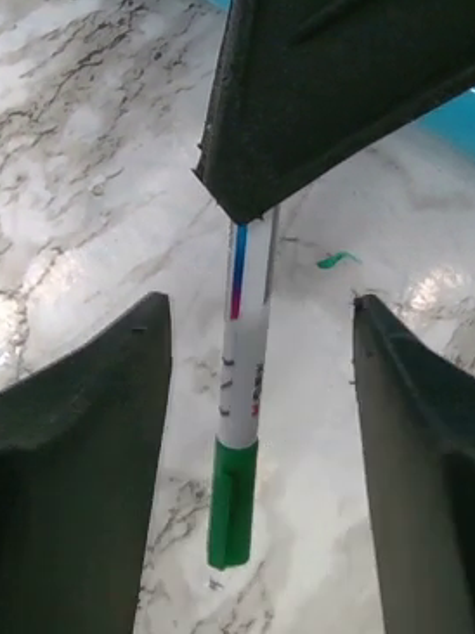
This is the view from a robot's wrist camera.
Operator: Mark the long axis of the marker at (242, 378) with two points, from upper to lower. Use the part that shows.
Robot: (256, 207) and (226, 569)
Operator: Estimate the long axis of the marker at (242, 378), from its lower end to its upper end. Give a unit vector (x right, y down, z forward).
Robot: x=0.06, y=-0.84, z=-0.54
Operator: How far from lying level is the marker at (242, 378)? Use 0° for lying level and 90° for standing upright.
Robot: 30°
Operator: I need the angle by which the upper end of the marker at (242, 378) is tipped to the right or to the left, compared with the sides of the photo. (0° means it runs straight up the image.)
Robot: 5° to the right
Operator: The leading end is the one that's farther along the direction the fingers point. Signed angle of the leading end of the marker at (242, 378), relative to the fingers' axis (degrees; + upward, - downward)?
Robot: 65
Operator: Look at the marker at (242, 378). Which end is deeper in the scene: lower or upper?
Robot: the lower end
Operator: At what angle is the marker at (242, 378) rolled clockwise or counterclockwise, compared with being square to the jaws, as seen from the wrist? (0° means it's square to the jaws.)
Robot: 7° clockwise
